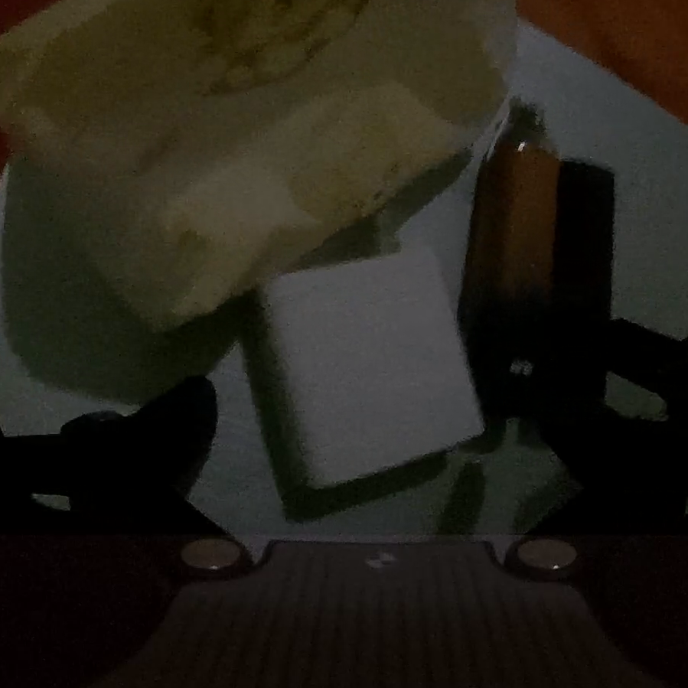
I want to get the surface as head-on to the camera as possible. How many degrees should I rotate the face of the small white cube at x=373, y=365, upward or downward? Turn it down by 1 degree.
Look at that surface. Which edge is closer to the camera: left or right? Left.
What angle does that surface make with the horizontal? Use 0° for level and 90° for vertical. 2 degrees.
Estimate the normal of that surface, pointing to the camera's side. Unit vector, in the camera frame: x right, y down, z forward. x=0.22, y=-0.05, z=-0.97
